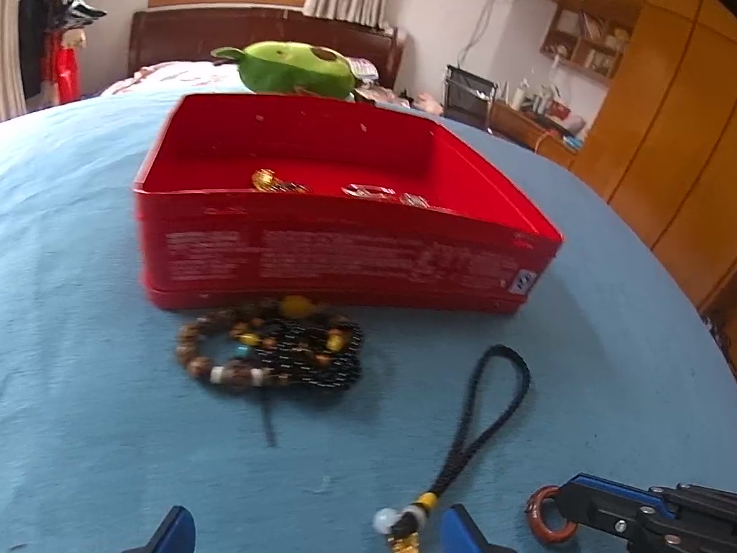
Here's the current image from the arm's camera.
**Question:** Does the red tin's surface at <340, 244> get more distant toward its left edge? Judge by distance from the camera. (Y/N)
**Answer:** N

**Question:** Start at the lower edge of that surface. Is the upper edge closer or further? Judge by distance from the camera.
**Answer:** Closer

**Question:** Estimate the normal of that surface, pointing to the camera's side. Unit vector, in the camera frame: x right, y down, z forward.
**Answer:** (0.27, 0.62, -0.74)

